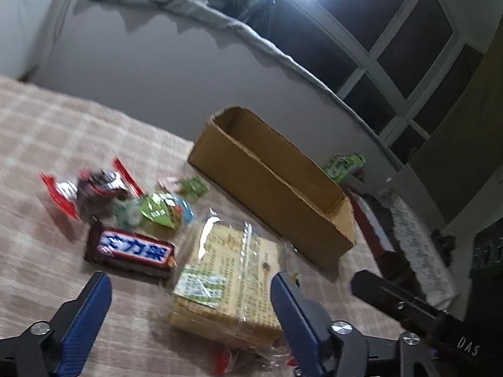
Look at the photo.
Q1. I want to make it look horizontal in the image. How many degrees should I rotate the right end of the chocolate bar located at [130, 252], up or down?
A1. Turn it 12° up

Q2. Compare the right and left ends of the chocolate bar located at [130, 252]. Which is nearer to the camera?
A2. Left

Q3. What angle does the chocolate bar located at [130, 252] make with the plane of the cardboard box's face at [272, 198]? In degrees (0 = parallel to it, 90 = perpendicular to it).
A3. 31°

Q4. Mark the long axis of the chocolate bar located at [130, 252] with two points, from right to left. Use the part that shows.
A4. [176, 261] and [85, 241]

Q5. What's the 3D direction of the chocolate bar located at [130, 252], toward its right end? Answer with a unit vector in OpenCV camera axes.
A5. [0.82, 0.28, 0.51]

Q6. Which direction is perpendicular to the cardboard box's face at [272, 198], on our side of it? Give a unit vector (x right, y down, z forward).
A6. [-0.27, 0.46, -0.85]

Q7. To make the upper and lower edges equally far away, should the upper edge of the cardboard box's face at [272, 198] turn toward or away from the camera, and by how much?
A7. Turn it 30° away from the camera

